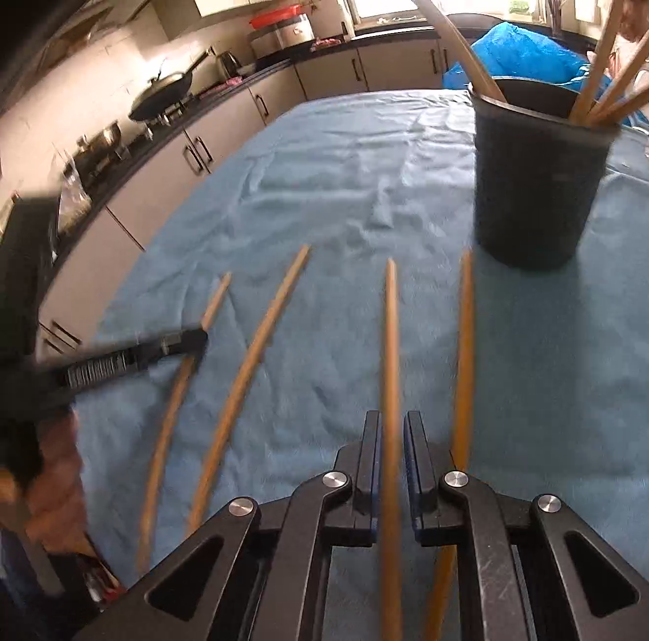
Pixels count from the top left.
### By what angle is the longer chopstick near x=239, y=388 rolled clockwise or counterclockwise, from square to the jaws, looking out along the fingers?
clockwise by 20°

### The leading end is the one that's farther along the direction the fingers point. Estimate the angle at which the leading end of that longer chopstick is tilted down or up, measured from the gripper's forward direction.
up by 50°

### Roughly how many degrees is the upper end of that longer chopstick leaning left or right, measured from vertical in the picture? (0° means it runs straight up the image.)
right by 22°

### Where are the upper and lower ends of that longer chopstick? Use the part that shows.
x=309, y=245 and x=191, y=537

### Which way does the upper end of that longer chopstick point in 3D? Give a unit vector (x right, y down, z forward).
(0.36, -0.84, 0.41)

